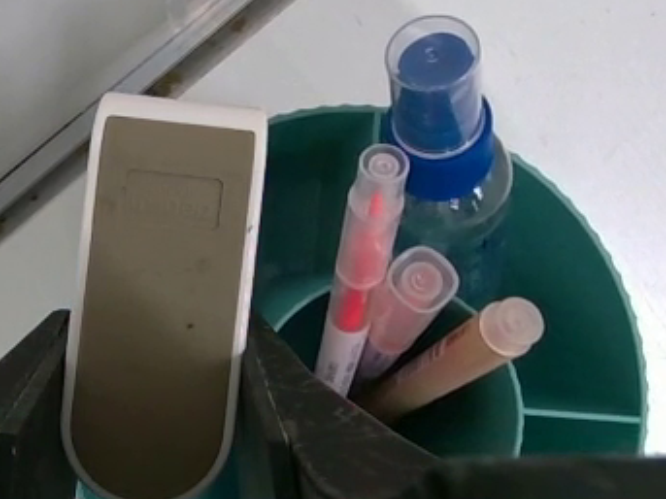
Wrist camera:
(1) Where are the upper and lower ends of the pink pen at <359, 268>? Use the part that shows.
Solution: <390, 146> and <329, 390>
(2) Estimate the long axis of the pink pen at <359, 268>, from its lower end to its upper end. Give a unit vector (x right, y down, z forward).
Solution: x=0.12, y=-0.60, z=-0.79
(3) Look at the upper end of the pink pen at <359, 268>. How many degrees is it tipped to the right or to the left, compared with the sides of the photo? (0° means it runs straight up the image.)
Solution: Right by 14°
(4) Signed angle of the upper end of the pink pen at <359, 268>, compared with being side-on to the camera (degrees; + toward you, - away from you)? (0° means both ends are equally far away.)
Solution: 55
